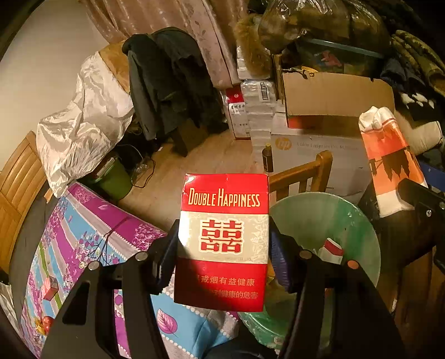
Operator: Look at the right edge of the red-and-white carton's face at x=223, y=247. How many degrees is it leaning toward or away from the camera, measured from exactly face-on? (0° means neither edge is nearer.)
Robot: toward the camera by 7°
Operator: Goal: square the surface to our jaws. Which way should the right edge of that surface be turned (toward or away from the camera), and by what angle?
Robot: turn it away from the camera by 8°
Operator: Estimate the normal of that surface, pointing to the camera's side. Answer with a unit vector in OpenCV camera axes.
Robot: x=-0.13, y=-0.37, z=-0.92
